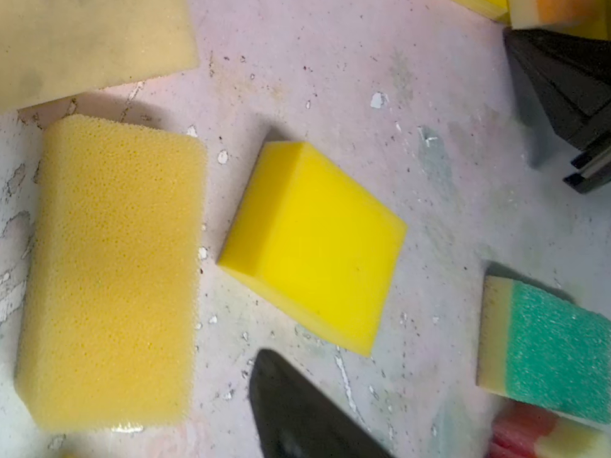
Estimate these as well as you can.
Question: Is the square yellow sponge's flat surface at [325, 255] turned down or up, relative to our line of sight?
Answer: Down

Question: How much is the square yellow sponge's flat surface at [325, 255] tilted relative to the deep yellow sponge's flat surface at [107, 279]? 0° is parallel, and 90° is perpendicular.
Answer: 2°

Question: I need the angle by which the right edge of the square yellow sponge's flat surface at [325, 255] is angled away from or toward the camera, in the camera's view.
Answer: Away from the camera by 52°

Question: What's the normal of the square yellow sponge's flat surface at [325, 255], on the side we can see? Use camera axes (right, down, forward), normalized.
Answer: [0.76, 0.11, -0.64]

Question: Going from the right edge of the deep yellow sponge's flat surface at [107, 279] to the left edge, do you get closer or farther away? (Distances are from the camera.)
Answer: Closer

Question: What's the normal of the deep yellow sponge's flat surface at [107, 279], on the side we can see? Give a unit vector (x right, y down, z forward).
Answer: [0.76, 0.07, -0.65]

